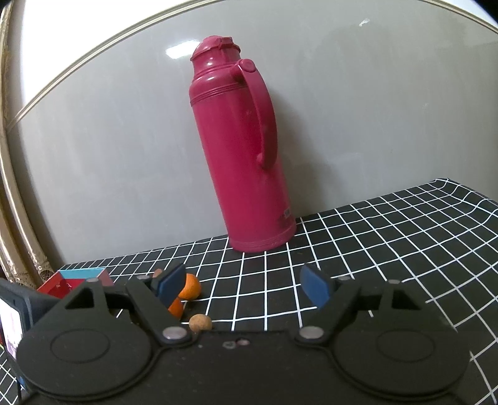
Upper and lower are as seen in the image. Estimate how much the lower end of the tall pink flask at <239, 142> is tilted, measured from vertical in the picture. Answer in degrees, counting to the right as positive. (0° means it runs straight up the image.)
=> 14
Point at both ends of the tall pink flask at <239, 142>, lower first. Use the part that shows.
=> <264, 250> and <212, 35>
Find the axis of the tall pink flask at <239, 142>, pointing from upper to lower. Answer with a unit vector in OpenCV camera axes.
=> [0.22, 0.93, 0.30]
